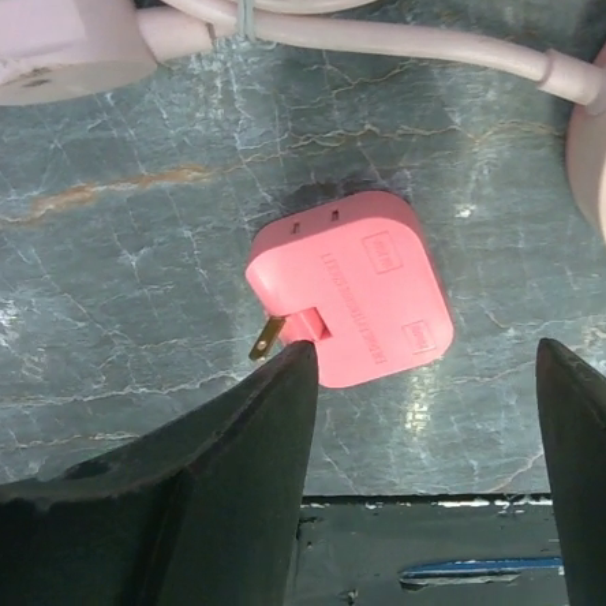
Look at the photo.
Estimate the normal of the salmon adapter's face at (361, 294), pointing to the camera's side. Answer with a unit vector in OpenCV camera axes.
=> [-0.02, 0.63, -0.78]
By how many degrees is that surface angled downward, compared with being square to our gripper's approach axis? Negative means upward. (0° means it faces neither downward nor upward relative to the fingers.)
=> -13
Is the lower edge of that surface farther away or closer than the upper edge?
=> Farther away.
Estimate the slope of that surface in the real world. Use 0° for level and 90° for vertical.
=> 1°.
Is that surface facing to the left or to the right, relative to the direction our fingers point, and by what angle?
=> 8° right.
